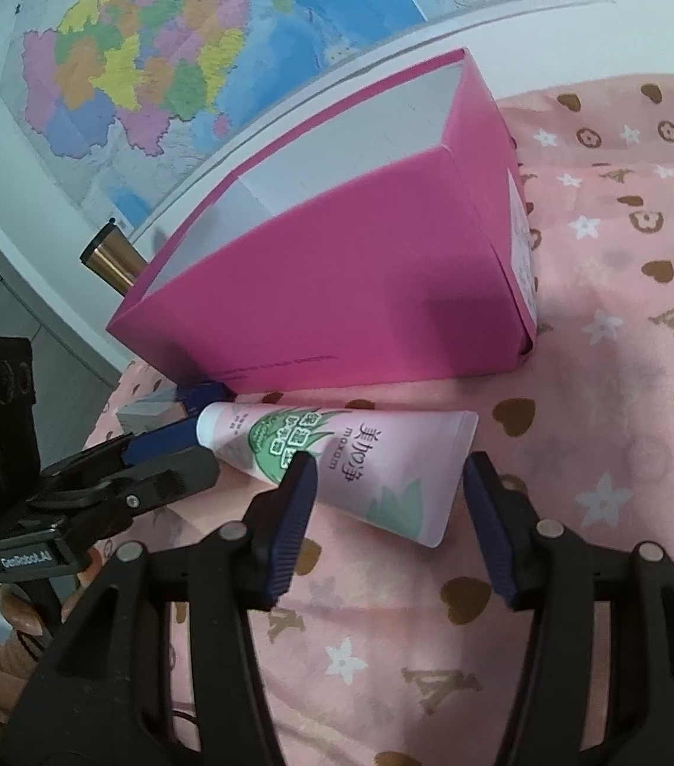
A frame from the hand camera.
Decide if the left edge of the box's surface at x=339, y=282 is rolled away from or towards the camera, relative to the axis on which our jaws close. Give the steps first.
Normal (right, down, forward): [-0.28, 0.85, -0.44]
Line between the fingertips: [0.99, 0.01, -0.13]
Result: away from the camera
